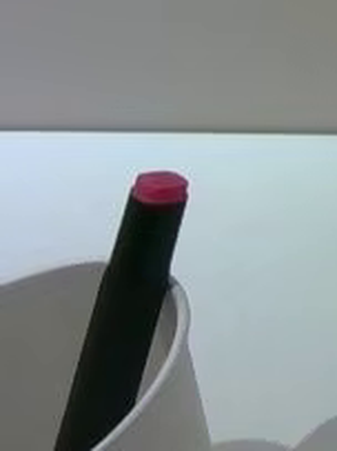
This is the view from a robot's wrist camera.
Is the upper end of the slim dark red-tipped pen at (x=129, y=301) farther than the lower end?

No

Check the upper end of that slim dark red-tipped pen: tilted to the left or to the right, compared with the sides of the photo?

Right

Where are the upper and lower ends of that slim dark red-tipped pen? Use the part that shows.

(x=167, y=171) and (x=83, y=450)

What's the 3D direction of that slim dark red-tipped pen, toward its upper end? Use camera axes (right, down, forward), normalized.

(0.17, -0.92, -0.35)

